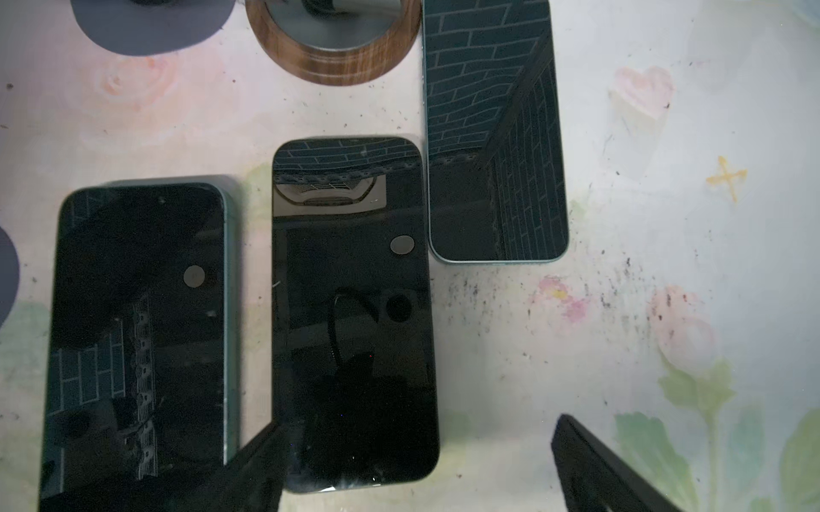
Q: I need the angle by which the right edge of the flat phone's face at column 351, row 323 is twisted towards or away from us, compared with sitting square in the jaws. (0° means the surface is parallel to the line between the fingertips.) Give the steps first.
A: Normal (right, down, forward): x=0.03, y=-0.17, z=-0.98
Line between the fingertips: x=1.00, y=0.00, z=-0.01
Result: Away by 2°.
